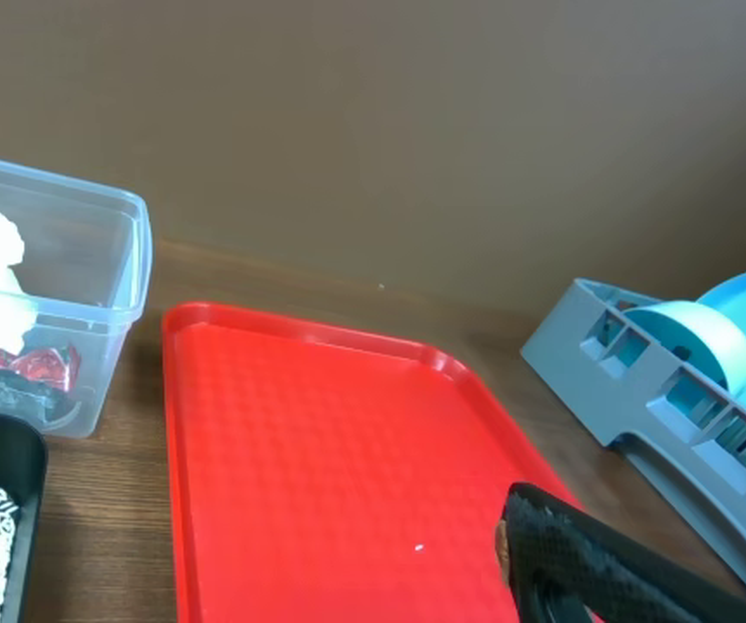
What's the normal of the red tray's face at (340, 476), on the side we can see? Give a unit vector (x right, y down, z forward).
[0.39, -0.83, -0.39]
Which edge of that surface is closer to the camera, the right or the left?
the left edge
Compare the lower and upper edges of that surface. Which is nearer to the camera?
the lower edge
